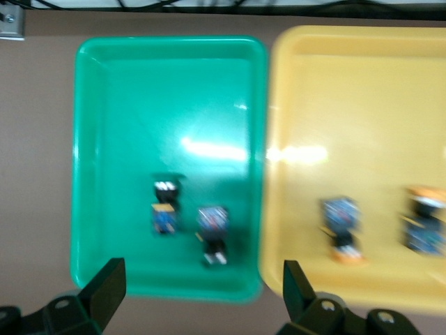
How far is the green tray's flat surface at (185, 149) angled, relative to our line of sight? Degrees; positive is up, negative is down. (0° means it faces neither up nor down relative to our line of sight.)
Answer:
4
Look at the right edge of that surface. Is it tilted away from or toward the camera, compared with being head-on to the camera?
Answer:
Toward the camera
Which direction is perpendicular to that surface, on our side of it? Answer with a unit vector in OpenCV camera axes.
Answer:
(-0.08, 0.01, -1.00)
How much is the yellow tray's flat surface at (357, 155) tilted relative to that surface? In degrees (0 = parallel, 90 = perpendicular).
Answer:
1°
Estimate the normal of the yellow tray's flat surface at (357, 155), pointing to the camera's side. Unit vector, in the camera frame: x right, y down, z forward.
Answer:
(-0.09, 0.01, -1.00)
